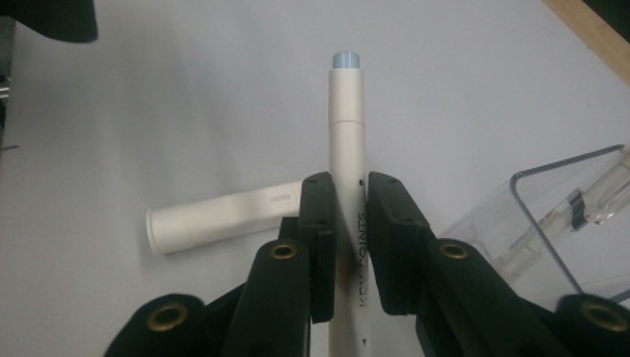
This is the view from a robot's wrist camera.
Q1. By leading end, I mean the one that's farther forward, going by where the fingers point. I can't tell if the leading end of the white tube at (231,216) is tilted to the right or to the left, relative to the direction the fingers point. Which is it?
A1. To the right

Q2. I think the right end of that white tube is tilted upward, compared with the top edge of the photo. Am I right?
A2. Yes

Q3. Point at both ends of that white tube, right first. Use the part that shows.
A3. (304,198) and (149,237)

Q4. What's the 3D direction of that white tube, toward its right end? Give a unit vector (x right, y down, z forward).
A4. (0.93, -0.22, 0.29)

